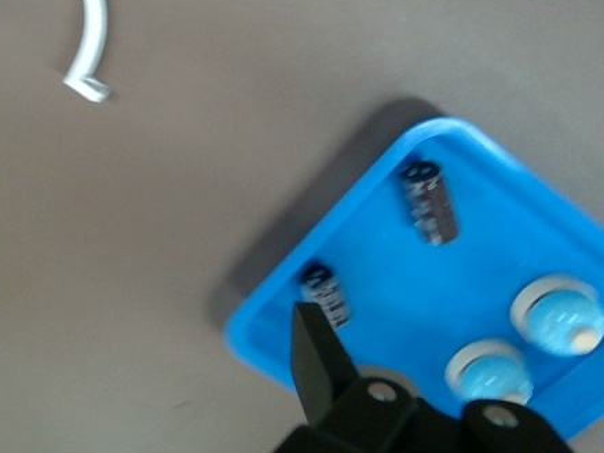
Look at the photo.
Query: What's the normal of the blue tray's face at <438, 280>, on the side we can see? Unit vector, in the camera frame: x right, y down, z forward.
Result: x=0.19, y=0.50, z=-0.84
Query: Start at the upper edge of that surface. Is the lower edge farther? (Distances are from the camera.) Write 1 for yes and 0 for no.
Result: 1
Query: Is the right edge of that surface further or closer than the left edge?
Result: Further
